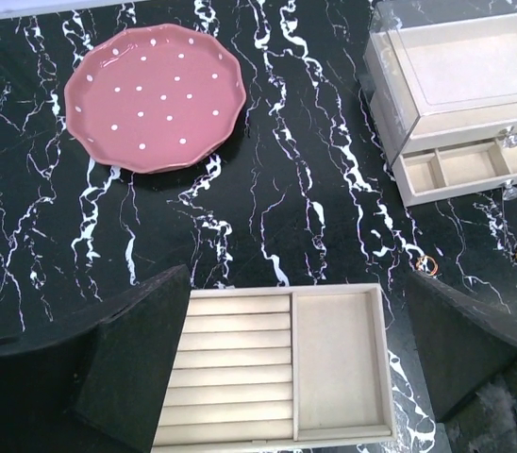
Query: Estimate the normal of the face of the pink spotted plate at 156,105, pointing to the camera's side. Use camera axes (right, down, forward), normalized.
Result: [-0.07, -0.32, -0.95]
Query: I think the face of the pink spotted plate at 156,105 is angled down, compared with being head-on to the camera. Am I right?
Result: Nope.
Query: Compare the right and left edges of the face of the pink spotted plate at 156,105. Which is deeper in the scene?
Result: The left edge.
